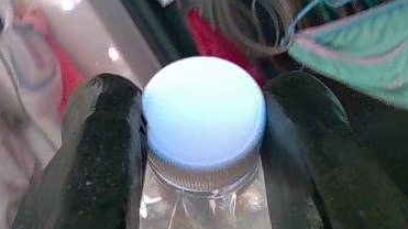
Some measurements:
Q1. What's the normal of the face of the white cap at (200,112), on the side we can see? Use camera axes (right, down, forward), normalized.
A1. (-0.07, -0.54, -0.84)

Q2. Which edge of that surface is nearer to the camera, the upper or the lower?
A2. The lower edge.

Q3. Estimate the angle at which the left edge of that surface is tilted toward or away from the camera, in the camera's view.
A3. Away from the camera by 5°.

